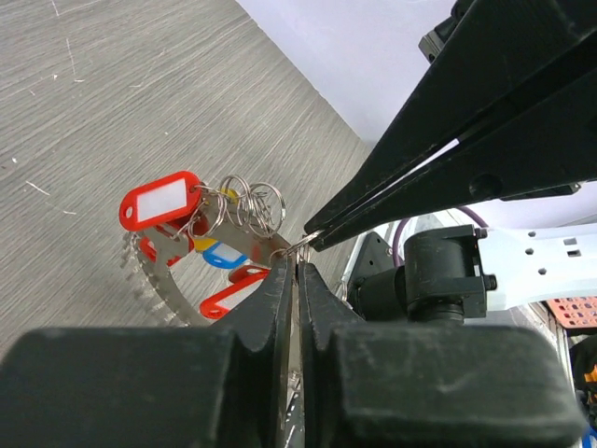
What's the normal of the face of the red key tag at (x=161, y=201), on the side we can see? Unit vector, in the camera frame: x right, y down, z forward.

(-0.34, -0.31, -0.89)

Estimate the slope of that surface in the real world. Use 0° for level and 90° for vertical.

58°

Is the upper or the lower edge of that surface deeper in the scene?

upper

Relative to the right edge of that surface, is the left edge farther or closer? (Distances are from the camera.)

farther

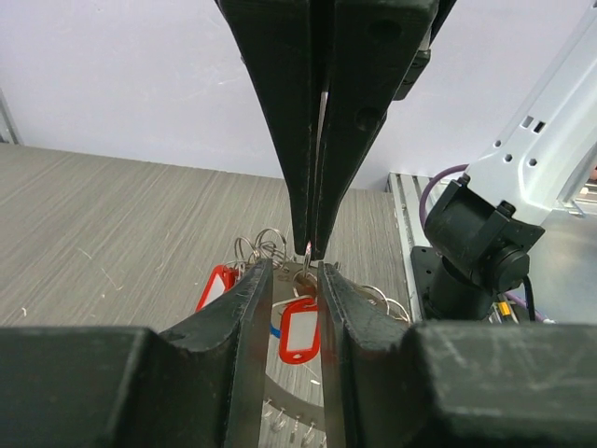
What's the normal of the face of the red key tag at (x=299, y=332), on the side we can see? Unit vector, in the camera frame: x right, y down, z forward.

(0.18, 0.39, -0.90)

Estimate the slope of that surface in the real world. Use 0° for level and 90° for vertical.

76°

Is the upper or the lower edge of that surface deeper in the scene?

lower

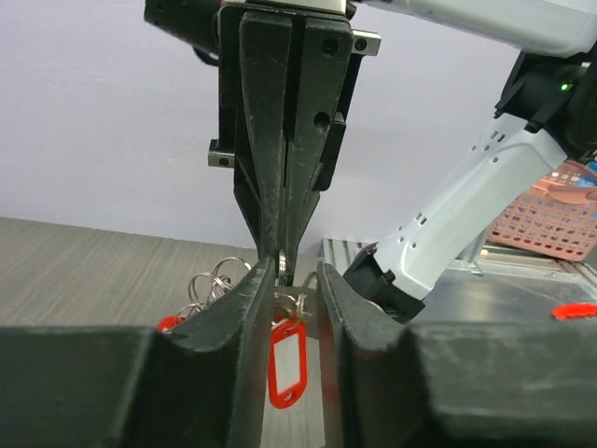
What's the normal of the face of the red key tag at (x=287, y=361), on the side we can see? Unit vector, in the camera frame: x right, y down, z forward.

(0.32, -0.43, -0.84)

